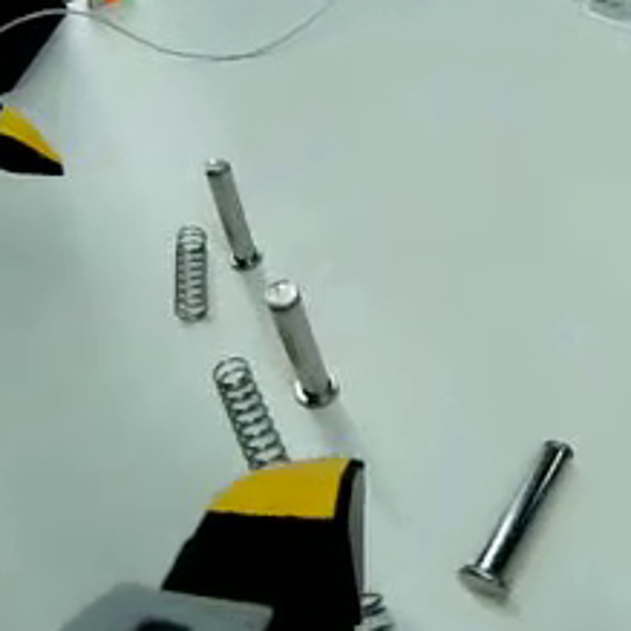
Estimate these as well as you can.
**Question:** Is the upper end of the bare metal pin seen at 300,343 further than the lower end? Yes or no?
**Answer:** no

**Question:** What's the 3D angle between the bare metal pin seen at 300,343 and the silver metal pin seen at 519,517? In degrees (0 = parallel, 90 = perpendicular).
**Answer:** 86 deg

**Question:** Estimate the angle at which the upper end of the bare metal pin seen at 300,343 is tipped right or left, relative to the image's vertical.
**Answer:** 20 deg left

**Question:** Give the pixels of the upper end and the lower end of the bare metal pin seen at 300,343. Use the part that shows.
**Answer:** 278,280 and 324,405

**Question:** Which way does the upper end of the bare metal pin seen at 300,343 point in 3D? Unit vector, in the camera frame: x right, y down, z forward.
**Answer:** (-0.19, -0.65, -0.74)

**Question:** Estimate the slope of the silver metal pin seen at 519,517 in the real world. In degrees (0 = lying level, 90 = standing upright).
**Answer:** 4 deg

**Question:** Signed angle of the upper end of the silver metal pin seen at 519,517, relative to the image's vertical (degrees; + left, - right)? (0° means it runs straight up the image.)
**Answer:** -30

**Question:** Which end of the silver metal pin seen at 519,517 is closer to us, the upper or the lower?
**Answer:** lower

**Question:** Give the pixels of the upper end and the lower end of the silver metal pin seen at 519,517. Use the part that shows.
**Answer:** 560,442 and 475,590

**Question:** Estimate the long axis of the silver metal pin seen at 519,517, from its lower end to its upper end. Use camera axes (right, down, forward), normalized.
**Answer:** (0.64, -0.61, 0.46)

